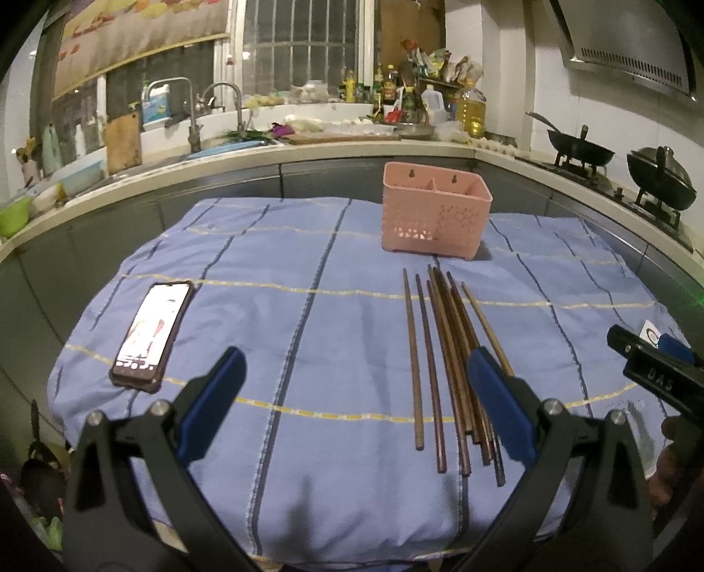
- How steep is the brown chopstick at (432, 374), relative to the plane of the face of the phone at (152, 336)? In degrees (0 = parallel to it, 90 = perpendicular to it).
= 1°
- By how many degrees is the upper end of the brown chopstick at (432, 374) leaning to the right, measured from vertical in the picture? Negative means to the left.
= -7
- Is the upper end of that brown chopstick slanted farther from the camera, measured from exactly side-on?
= yes
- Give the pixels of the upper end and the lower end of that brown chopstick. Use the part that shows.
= (417, 273) and (442, 473)
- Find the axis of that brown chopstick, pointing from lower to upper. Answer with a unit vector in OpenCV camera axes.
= x=0.07, y=-0.64, z=0.76
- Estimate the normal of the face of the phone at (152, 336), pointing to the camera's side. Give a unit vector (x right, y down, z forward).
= x=0.04, y=-0.76, z=-0.65
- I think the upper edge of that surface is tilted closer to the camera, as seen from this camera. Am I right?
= no
